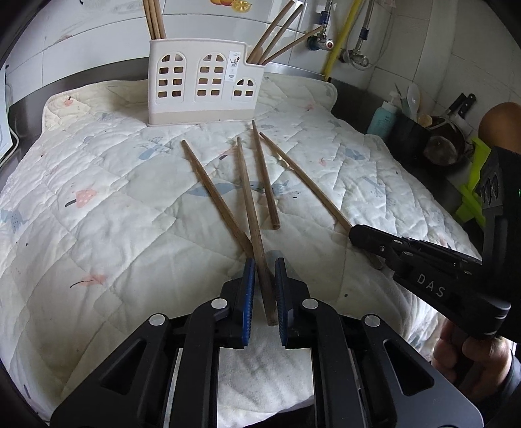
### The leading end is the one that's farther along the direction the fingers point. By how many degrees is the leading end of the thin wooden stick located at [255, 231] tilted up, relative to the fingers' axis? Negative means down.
31

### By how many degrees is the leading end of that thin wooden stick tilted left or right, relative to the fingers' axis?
12 degrees left

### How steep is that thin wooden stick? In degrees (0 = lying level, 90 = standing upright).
0 degrees

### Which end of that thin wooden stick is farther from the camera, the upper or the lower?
Upper

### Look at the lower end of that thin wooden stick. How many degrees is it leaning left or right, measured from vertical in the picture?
11 degrees right

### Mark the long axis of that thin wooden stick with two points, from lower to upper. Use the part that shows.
[274, 325] and [237, 137]

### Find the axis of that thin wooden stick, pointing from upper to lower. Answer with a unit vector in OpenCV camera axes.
(0.16, 0.71, -0.68)

